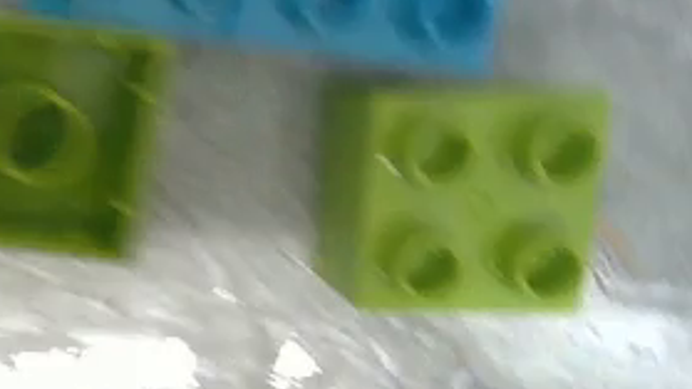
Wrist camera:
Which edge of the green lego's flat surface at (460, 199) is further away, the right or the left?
The right edge

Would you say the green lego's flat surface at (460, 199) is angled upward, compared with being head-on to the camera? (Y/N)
N

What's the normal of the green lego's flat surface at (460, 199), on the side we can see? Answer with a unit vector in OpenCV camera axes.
x=0.26, y=0.17, z=-0.95

